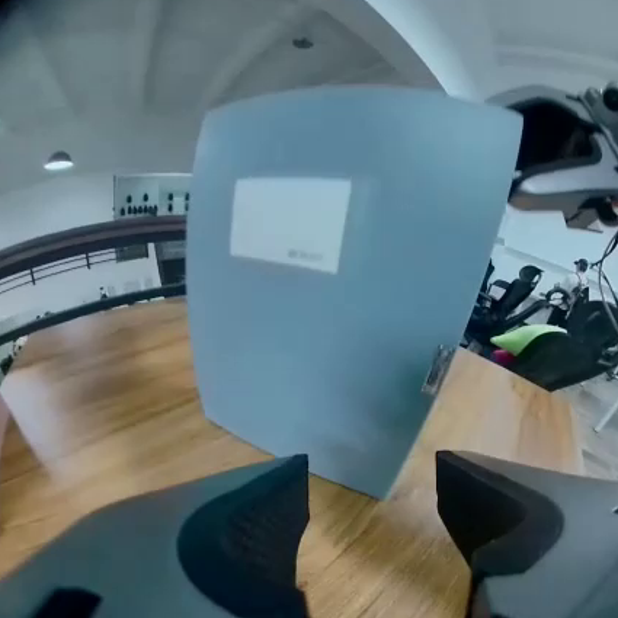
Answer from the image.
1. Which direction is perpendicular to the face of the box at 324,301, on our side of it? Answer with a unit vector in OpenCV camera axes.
[-0.49, 0.22, -0.84]
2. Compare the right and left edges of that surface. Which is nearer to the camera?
Right
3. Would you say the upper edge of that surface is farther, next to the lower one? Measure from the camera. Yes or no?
No
